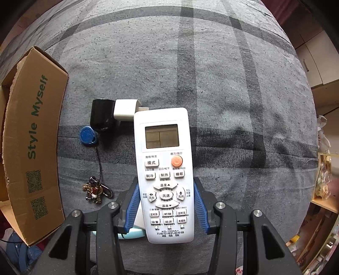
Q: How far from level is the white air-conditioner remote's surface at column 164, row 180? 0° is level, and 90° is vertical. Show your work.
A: Normal (right, down, forward): (-0.10, -0.12, -0.99)
Up: (0.00, -0.07, -1.00)
Result: 6 deg
